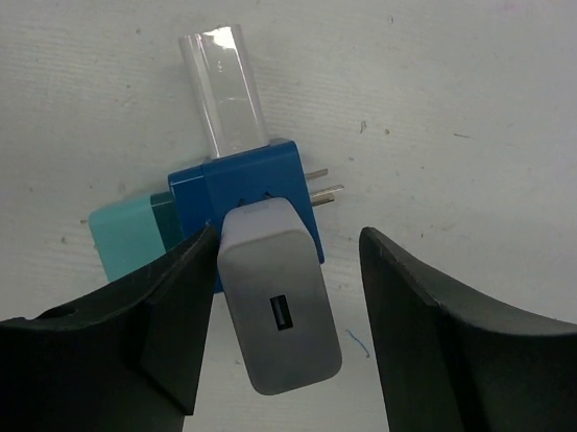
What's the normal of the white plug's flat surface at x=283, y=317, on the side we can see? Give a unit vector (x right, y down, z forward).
[0.05, 0.15, -0.99]

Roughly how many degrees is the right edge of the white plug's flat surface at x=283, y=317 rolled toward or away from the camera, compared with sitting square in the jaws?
Away from the camera by 4 degrees.

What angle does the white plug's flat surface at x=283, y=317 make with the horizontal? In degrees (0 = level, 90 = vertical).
3 degrees.

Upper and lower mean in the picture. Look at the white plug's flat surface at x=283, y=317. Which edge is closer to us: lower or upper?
The upper edge.

